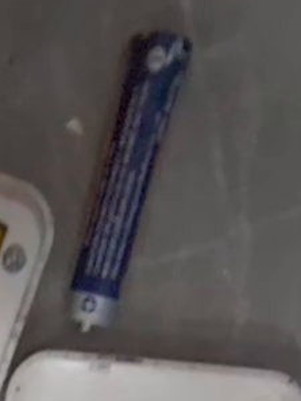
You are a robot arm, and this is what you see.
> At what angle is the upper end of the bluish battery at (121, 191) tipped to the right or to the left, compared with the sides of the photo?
right by 15 deg
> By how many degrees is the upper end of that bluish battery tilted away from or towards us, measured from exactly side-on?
away by 3 deg
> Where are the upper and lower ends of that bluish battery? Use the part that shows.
(164, 30) and (84, 331)
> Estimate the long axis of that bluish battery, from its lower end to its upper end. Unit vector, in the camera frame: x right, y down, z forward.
x=0.24, y=-0.97, z=0.06
